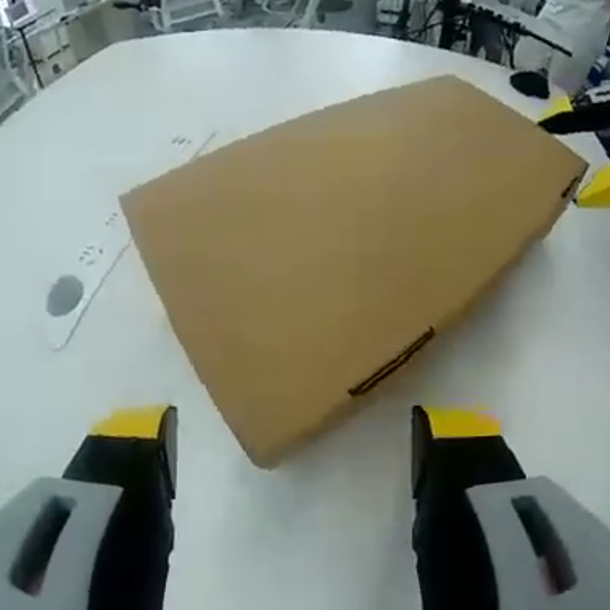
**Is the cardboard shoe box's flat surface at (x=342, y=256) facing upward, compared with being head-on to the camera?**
yes

